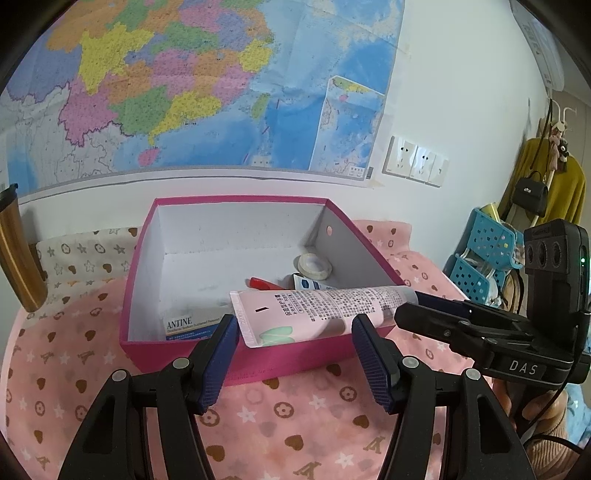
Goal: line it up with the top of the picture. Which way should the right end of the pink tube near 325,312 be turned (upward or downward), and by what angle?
turn it 9° downward
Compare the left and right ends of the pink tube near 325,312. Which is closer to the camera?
the left end
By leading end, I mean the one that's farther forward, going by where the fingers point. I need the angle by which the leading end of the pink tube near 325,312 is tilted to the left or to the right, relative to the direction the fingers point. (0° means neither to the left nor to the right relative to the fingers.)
68° to the right
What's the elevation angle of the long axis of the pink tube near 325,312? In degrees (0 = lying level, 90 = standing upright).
2°
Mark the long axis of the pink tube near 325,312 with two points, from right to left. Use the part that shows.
416,294 and 232,323
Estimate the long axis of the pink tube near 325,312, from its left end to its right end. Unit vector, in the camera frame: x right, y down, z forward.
[0.92, 0.00, 0.38]
